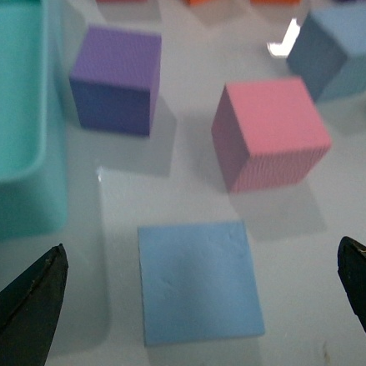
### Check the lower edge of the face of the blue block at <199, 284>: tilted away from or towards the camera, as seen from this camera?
towards

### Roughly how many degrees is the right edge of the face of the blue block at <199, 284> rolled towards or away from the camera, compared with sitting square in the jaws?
2° away

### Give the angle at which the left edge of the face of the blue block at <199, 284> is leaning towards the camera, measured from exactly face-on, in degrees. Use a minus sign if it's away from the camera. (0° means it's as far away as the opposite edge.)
9

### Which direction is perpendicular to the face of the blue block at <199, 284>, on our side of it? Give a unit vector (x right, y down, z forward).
x=0.11, y=-0.44, z=-0.89

